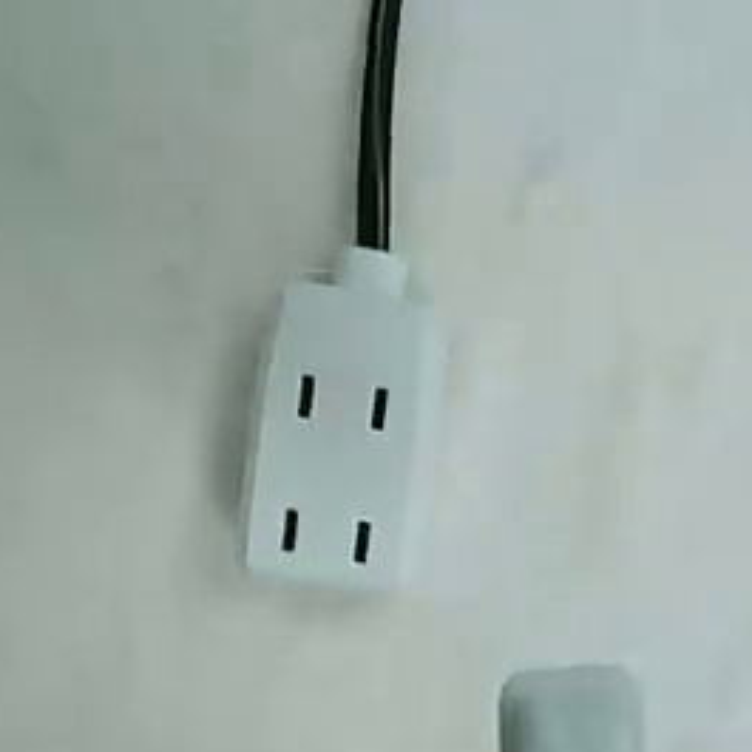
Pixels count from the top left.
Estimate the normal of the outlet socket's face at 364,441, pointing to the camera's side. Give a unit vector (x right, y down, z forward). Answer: x=0.00, y=-0.07, z=-1.00
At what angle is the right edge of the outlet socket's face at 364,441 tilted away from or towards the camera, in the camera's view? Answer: 0°.
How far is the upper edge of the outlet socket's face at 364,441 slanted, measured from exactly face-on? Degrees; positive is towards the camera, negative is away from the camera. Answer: -1
